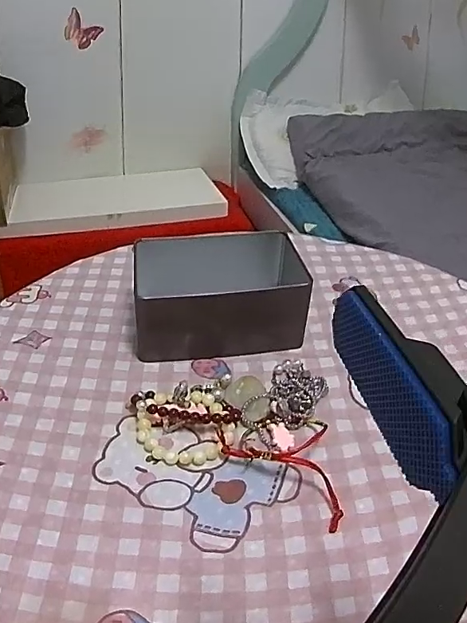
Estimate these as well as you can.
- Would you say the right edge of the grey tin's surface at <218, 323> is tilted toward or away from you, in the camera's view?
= Away.
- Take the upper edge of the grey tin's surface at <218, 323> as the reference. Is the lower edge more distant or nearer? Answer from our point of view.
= More distant.
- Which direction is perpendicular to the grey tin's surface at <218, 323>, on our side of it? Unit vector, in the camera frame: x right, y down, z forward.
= (0.19, 0.60, -0.78)
